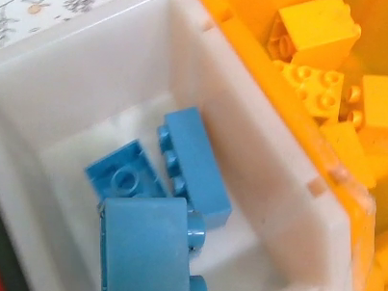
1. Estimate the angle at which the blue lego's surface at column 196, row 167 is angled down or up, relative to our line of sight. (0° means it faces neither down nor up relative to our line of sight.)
24 degrees up
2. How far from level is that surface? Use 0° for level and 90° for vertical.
2 degrees
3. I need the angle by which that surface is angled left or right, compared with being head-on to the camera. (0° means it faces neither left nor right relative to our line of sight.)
6 degrees right
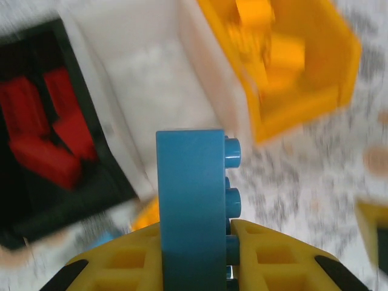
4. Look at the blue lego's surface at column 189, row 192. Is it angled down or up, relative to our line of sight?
down
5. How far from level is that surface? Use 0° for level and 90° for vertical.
18 degrees
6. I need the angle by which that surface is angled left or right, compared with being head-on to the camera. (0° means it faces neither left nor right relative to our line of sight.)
2 degrees right
